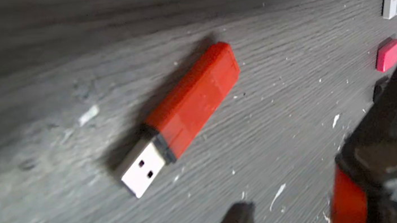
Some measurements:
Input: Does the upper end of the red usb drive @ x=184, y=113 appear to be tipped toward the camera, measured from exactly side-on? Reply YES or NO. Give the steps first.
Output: Ends: upper x=234, y=49; lower x=125, y=188
Axis, lower to upper (right, down, forward): (0.59, -0.75, 0.29)
Result: NO
